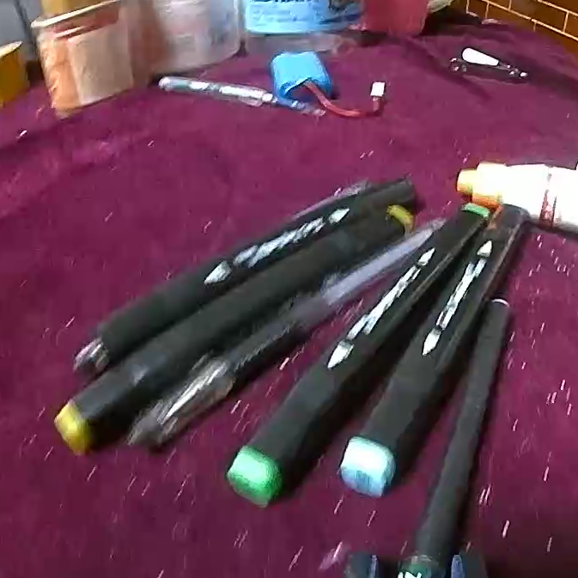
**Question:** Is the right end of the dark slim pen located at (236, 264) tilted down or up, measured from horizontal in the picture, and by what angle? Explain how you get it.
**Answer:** Ends: right (408, 177); left (75, 368)
Result: Up by 30°.

